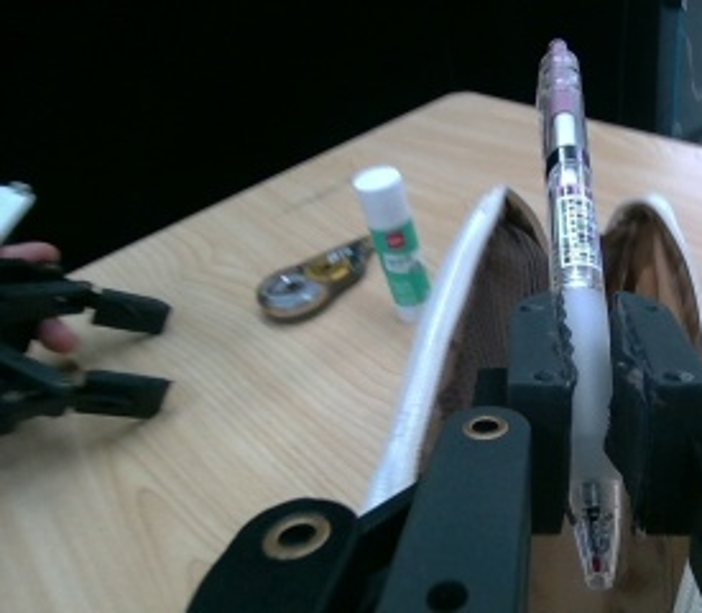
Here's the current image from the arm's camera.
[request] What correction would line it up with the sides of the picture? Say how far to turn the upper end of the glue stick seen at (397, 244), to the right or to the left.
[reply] Turn it right by 16 degrees.
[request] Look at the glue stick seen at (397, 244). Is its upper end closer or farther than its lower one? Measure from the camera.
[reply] Closer.
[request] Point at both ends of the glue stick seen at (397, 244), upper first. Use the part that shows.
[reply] (375, 166) and (418, 319)
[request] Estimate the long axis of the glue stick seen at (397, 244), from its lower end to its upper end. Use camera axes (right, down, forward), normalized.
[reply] [-0.28, -0.78, -0.56]
